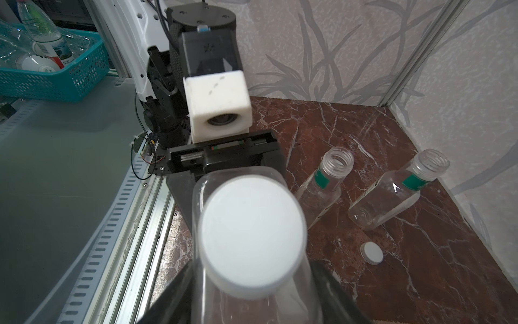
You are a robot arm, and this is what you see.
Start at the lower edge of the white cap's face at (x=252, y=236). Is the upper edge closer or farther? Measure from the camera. farther
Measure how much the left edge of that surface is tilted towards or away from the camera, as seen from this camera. 4 degrees towards
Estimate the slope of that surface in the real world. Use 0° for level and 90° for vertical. 7 degrees
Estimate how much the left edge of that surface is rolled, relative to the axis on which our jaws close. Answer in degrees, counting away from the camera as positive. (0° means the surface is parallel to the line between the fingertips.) -4
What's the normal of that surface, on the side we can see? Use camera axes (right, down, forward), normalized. x=0.09, y=-0.51, z=-0.85
